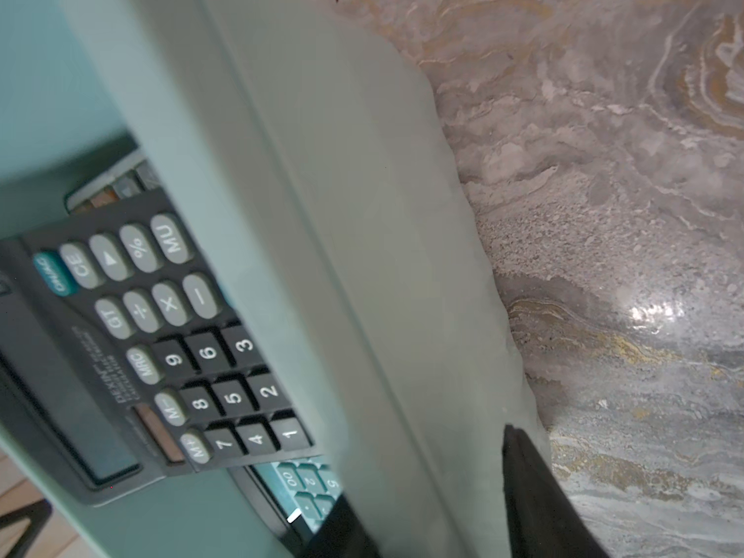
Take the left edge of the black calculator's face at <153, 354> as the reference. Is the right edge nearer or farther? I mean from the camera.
nearer
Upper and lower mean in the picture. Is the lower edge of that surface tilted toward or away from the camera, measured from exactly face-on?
away from the camera
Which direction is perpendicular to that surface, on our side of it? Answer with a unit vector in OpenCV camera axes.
[-0.36, 0.35, -0.86]
